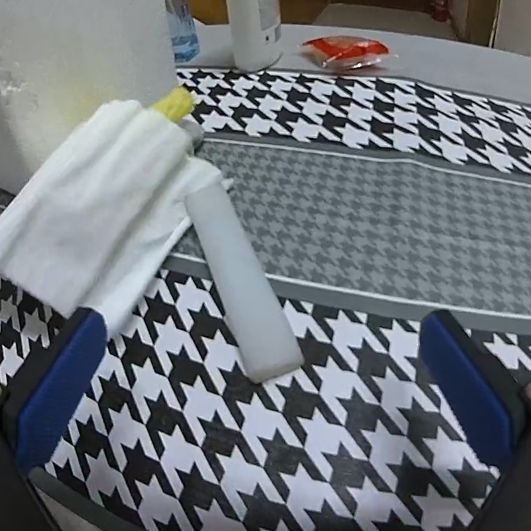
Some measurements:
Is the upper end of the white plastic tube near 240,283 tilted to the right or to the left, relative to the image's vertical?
To the left.
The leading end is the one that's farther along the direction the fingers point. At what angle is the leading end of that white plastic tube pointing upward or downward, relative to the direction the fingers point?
Upward by 30 degrees.
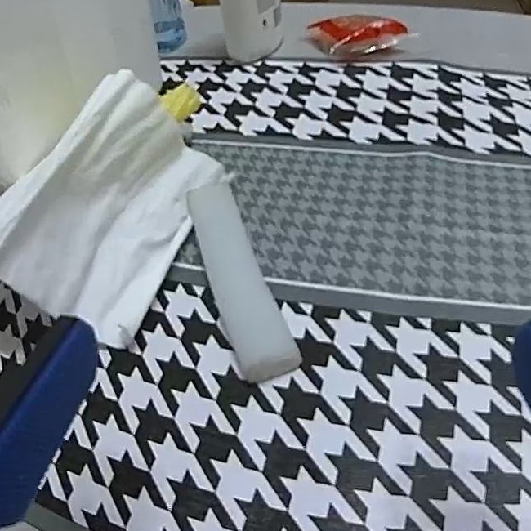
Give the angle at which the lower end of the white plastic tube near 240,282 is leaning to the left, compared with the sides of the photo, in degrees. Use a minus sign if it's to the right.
-19
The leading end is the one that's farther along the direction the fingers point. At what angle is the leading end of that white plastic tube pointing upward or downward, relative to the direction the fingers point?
Upward by 21 degrees.
